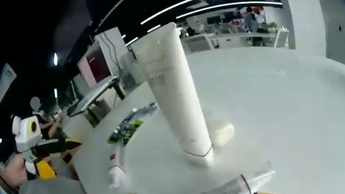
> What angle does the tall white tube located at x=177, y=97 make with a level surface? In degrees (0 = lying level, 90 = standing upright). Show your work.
Ends: upper x=150, y=29; lower x=204, y=166
Axis, lower to upper (right, down, forward): (-0.35, -0.87, -0.35)
Up: (-0.38, -0.84, -0.40)
Result: 87 degrees
